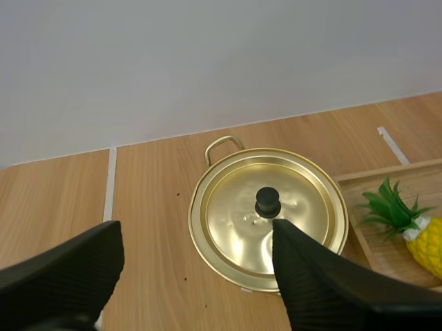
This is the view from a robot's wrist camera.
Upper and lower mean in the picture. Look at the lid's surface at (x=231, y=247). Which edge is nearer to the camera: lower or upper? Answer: the lower edge
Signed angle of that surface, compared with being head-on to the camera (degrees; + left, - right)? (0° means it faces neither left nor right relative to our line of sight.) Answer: 2
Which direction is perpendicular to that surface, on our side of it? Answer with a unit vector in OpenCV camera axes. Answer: x=-0.06, y=-0.58, z=-0.81
